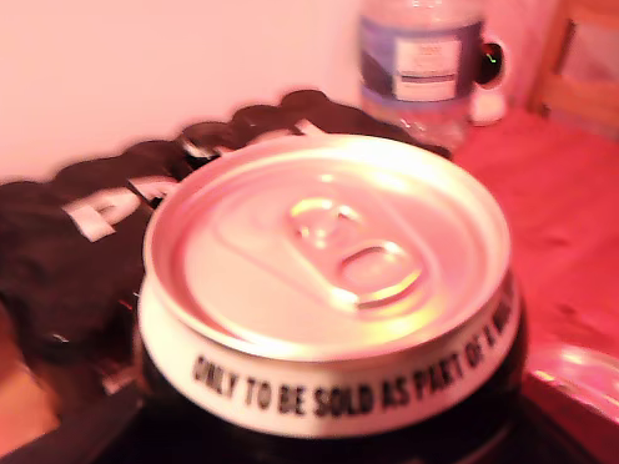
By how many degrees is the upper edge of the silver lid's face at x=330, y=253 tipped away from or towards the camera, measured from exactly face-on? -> 47 degrees away from the camera
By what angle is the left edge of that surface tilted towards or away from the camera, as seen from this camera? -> 1 degree away from the camera
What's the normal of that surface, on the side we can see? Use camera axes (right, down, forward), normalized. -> [-0.04, -0.76, -0.65]
